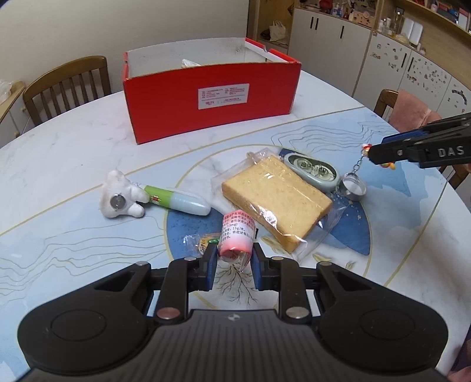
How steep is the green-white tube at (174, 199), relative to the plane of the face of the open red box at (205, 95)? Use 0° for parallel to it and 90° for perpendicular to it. 39 deg
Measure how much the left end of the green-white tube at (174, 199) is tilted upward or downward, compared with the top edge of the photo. up by 17 deg
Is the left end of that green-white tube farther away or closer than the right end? farther away
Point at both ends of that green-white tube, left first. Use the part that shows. (137, 188) and (210, 210)
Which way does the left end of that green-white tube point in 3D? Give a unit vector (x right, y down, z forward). x=-0.96, y=-0.27, z=0.07
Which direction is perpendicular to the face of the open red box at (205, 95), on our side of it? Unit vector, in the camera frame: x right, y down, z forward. x=0.40, y=0.75, z=-0.53
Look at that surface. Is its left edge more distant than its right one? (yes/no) no
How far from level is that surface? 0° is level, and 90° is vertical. 87 deg
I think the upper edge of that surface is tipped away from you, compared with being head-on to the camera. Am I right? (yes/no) no
